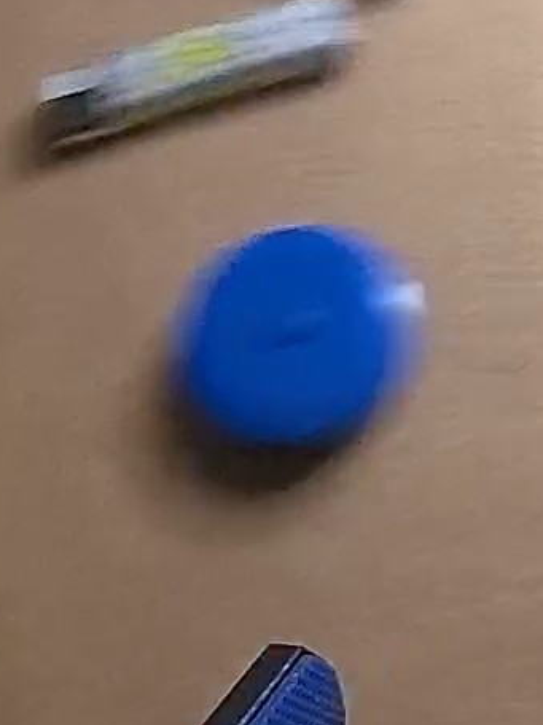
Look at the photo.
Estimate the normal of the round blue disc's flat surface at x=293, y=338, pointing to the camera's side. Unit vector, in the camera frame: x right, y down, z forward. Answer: [-0.18, -0.39, -0.90]
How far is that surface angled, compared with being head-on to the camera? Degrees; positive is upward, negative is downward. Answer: 25
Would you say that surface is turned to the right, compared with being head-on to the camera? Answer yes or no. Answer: no
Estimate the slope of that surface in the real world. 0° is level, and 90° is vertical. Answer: 2°
